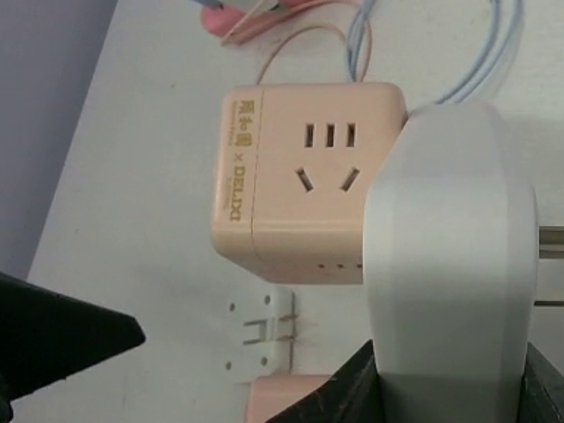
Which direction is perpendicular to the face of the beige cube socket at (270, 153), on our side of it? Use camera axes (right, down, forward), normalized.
(-0.34, -0.32, -0.88)
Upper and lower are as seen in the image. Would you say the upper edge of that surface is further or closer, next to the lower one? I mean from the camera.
Further
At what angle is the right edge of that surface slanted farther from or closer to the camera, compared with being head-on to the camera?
Closer by 22°
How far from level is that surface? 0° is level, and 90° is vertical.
29°
